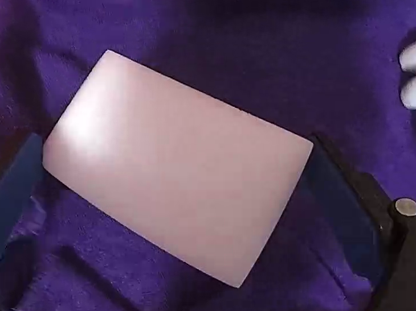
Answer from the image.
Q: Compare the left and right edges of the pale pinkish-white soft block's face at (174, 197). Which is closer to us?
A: Right.
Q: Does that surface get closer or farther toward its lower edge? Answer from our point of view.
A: Closer.
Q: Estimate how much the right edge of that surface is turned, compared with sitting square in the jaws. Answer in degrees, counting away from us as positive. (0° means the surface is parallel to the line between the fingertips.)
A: -12
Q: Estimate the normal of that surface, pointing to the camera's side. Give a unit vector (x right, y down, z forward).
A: (-0.11, -0.28, -0.95)
